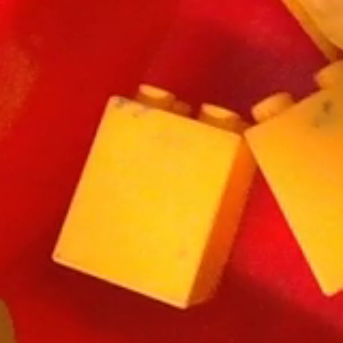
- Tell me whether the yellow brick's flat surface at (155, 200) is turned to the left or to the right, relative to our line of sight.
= Left.
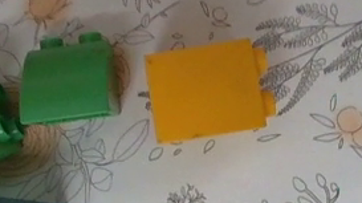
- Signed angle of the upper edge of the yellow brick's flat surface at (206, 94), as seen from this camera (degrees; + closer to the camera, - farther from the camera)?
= -4
